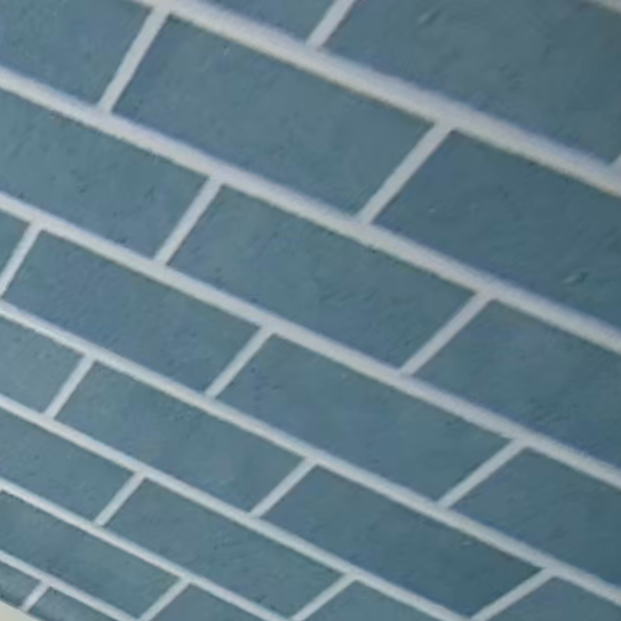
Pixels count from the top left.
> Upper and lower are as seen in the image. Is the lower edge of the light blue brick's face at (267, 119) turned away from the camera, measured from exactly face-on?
yes
